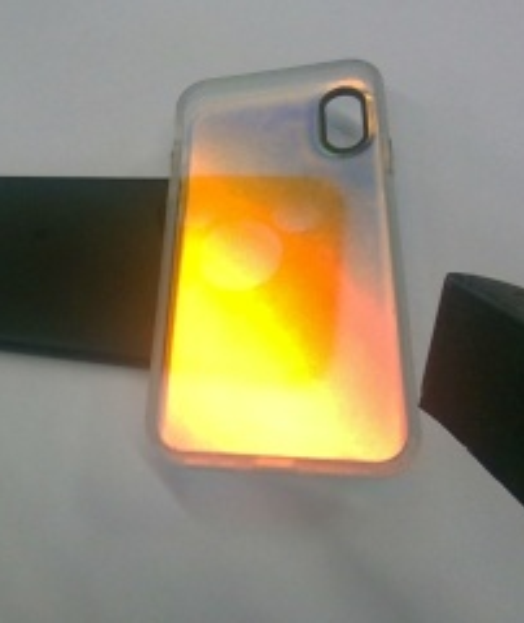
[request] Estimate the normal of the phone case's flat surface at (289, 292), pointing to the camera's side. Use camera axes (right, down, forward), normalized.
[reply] (-0.02, -0.42, -0.91)
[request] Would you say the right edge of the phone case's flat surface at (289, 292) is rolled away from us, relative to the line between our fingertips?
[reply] No
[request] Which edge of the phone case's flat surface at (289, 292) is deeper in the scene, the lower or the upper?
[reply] Upper
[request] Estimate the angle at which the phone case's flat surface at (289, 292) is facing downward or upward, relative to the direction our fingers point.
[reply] 43° up
